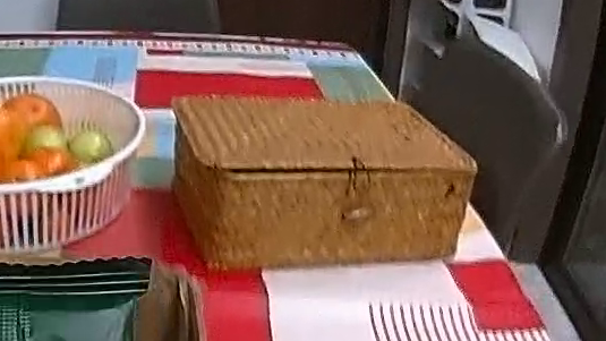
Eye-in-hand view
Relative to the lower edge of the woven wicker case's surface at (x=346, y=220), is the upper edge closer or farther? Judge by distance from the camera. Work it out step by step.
Normal (right, down, forward): [0.34, 0.42, -0.84]
Result: Closer
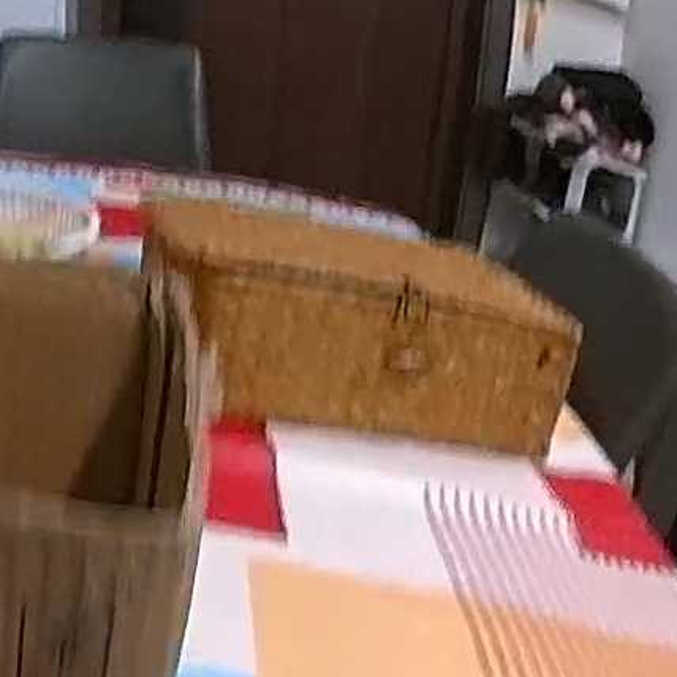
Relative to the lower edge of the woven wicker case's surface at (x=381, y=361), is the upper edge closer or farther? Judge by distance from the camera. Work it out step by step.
Normal (right, down, forward): [0.33, 0.34, -0.88]
Result: Closer
